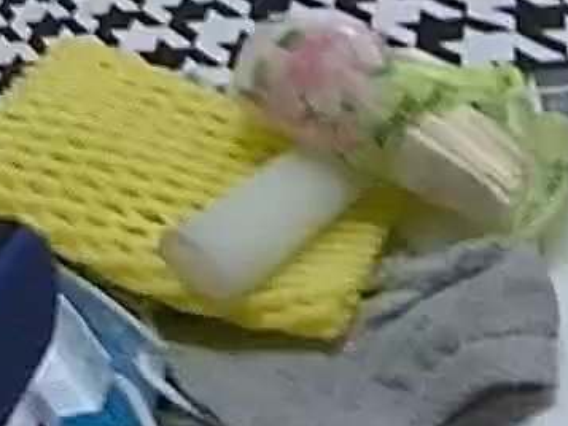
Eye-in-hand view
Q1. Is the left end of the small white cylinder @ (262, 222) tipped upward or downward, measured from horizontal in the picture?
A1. down

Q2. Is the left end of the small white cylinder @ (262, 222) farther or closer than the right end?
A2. closer

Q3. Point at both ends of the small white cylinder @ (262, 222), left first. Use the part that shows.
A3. (181, 284) and (344, 159)

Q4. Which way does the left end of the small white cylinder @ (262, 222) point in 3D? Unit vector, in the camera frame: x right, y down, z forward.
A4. (-0.62, 0.49, -0.61)

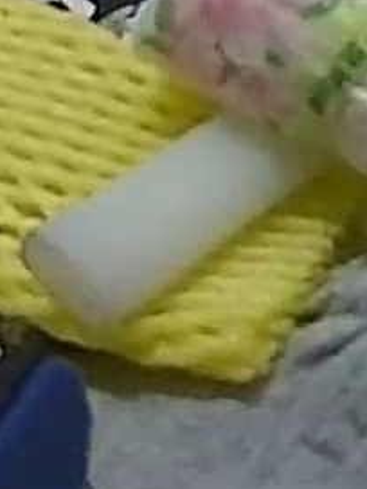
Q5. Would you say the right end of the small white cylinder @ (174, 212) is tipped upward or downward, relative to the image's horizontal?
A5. up

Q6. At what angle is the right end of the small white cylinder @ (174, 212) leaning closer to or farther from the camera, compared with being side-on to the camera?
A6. 29 degrees farther

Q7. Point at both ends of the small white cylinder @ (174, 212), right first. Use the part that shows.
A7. (302, 127) and (47, 297)

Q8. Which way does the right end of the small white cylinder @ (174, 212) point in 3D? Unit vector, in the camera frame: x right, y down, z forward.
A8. (0.73, -0.50, 0.47)

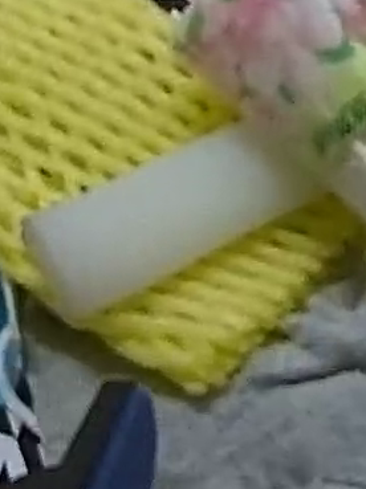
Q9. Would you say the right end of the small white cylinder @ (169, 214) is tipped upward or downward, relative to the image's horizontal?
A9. up

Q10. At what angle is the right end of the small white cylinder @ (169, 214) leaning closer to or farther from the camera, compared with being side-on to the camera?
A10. 20 degrees farther

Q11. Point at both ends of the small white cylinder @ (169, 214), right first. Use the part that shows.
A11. (303, 149) and (37, 280)

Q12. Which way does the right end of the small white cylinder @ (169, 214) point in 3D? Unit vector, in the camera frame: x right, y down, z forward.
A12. (0.84, -0.43, 0.33)

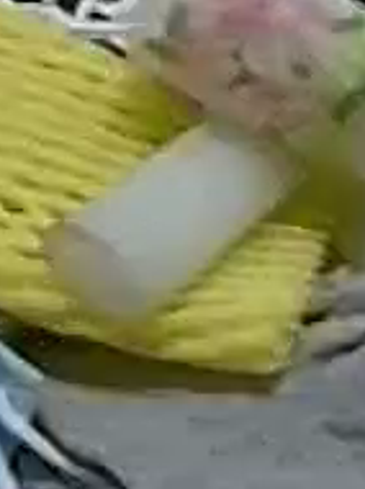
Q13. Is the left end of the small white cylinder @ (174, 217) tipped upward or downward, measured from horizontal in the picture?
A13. down

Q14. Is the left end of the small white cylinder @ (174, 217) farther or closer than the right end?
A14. closer

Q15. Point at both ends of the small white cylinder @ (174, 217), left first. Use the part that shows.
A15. (72, 296) and (275, 137)

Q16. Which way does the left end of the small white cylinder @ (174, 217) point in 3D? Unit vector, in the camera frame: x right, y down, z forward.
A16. (-0.55, 0.46, -0.70)

